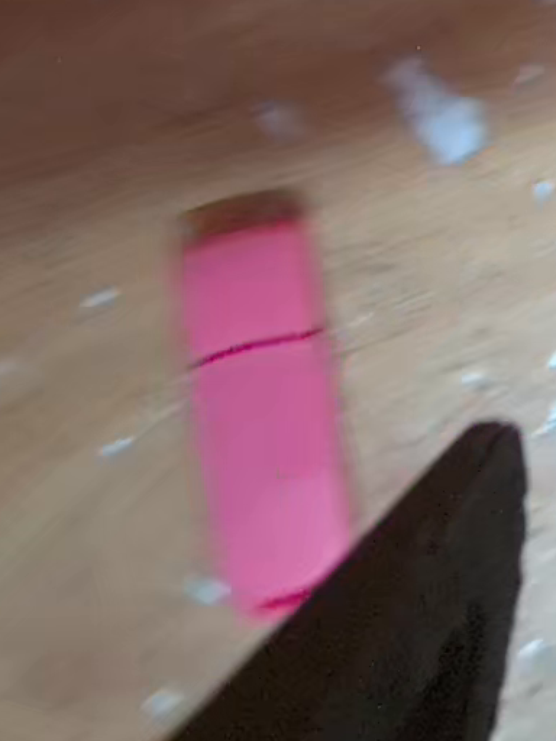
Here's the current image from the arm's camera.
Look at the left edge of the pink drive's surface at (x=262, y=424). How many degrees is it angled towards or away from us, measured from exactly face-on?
Away by 15°.
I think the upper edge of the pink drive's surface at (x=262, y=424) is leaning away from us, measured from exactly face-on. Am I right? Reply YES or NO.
NO
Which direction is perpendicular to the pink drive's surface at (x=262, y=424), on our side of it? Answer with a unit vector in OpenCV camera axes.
[-0.24, 0.30, -0.92]
